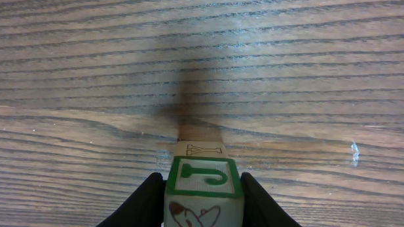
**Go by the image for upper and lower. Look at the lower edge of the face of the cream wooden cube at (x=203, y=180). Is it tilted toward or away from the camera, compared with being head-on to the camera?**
Toward.

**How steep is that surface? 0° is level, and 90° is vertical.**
83°.

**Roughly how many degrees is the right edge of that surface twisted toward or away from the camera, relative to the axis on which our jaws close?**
Away by 2°.

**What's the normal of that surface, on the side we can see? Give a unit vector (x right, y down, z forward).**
[0.06, -0.96, -0.29]

